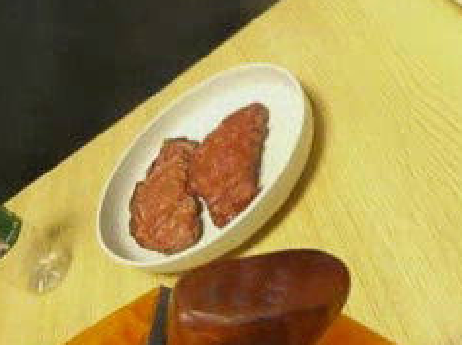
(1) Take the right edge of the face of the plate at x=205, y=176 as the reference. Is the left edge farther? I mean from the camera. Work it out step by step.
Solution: Normal (right, down, forward): [-0.59, -0.55, -0.59]
Result: Yes.
